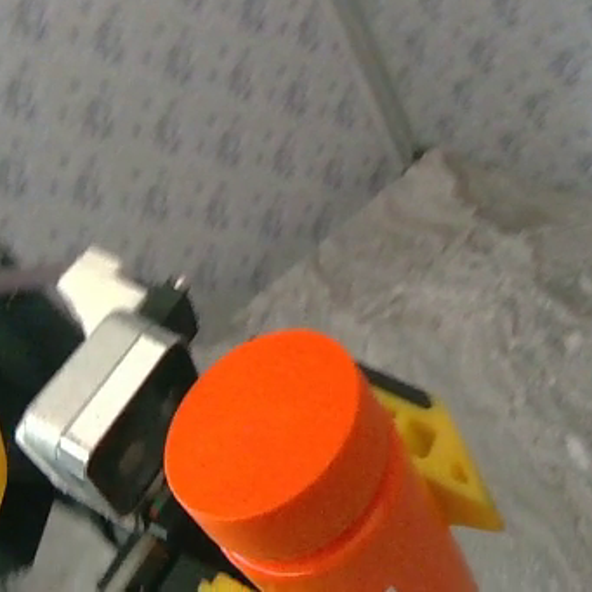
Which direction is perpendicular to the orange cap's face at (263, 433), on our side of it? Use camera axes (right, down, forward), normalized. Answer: (-0.33, -0.69, -0.65)
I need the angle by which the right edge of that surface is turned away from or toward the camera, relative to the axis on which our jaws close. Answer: Toward by 18°
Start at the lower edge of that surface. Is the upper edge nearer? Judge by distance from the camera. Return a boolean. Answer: False
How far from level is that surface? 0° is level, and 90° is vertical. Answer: 5°
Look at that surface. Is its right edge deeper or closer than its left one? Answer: Closer
